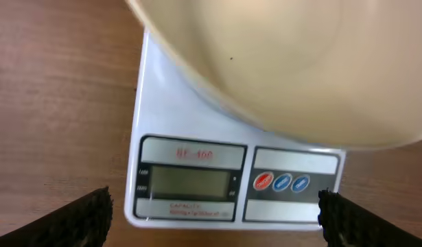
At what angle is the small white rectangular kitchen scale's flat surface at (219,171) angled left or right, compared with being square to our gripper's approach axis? right by 12°
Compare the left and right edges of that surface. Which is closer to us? left
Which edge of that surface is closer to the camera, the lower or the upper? upper
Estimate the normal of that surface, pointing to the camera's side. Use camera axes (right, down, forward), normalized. [0.16, 0.13, -0.98]
